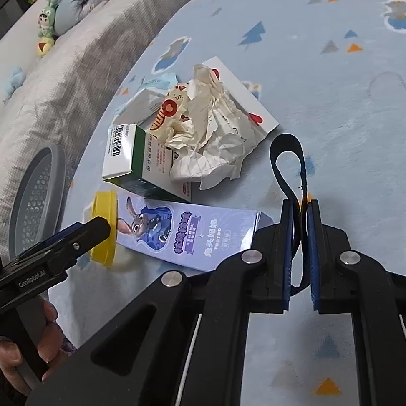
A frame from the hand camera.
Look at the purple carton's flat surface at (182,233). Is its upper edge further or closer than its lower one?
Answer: Further.
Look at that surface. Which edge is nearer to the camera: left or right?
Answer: Right.
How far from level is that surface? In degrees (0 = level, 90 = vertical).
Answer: 1°.
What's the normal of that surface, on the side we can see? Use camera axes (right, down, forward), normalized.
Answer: [-0.53, -0.33, -0.78]
